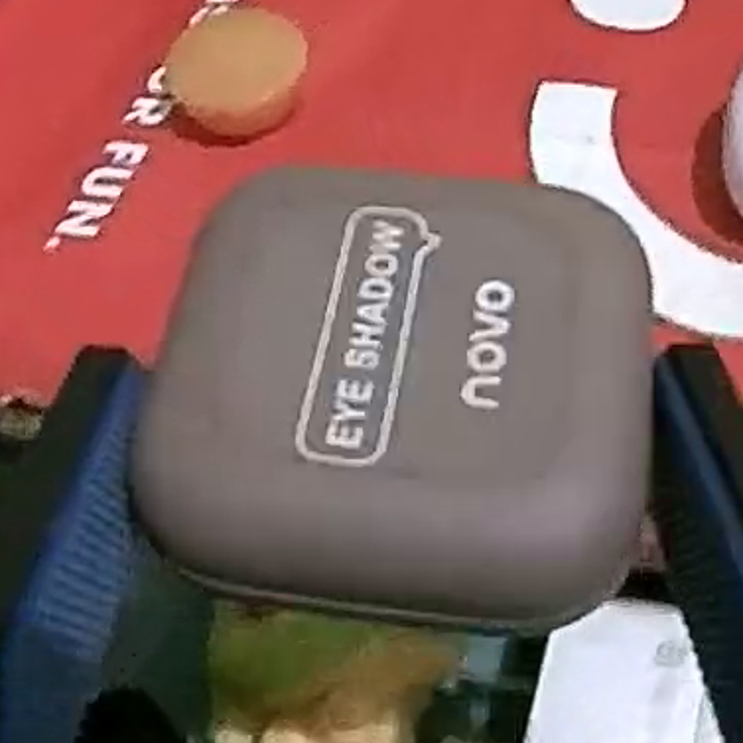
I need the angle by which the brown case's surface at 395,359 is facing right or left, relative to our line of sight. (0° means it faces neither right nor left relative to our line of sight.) 2 degrees left
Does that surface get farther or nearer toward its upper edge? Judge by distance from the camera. farther
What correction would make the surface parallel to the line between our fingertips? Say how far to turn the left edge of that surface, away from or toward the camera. turn it 2 degrees toward the camera
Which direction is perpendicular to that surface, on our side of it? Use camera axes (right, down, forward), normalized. [-0.05, -0.52, -0.85]
